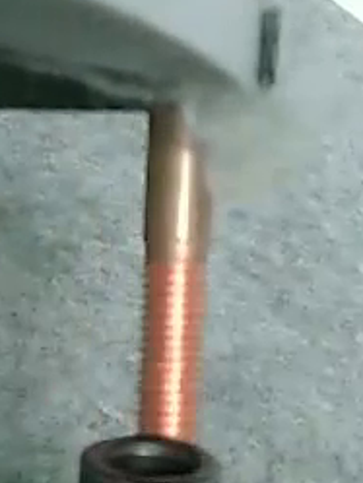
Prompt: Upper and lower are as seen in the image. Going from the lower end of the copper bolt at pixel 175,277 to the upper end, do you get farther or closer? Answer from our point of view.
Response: Closer.

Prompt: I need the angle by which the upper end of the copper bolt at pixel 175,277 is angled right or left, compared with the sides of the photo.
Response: 2 deg right.

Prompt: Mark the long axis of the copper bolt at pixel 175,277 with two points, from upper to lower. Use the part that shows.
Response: 181,107 and 168,438

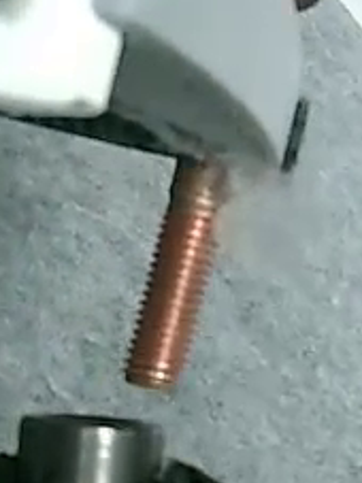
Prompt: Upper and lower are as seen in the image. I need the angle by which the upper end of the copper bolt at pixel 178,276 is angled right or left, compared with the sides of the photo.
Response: 14 deg right.

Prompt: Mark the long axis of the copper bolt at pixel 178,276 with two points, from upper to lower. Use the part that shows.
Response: 206,162 and 150,389

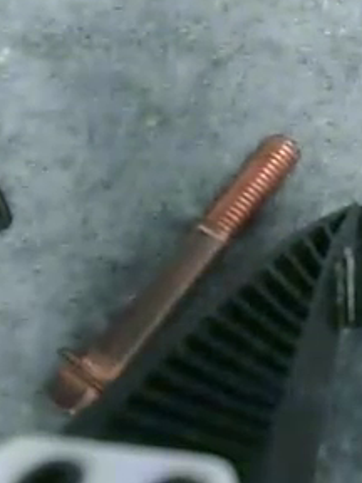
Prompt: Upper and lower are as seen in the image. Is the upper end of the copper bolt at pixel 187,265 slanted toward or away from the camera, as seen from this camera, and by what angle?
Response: 3 deg away from the camera.

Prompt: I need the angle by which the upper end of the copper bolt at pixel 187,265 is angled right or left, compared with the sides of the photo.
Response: 40 deg right.

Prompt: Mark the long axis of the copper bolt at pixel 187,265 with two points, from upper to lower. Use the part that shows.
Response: 291,140 and 66,411

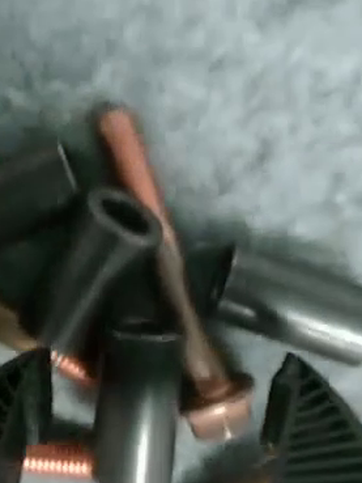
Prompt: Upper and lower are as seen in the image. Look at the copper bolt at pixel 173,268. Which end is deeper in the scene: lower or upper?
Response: The lower end.

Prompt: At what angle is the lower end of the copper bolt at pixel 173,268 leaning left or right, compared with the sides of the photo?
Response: 19 deg right.

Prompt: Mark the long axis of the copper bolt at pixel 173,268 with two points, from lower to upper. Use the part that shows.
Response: 232,436 and 116,106

